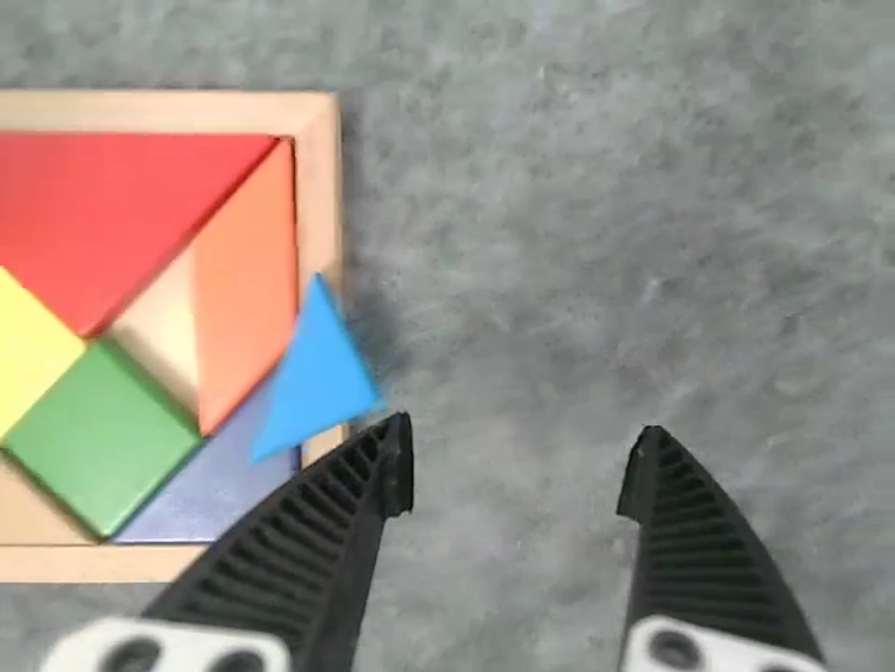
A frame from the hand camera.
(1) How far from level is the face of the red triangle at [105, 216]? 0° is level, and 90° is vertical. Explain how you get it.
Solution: Normal (right, down, forward): x=-0.01, y=0.07, z=-1.00
Up: x=-0.01, y=0.06, z=-1.00
Result: 1 deg
